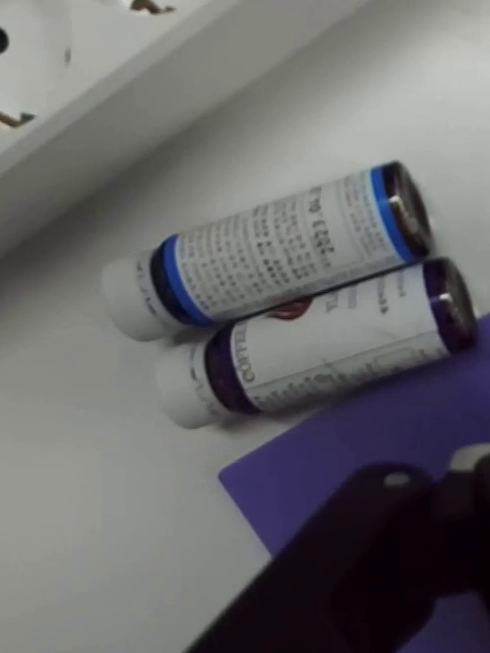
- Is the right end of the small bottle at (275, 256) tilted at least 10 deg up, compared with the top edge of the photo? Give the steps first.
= Ends: right (424, 204); left (108, 313)
Result: yes
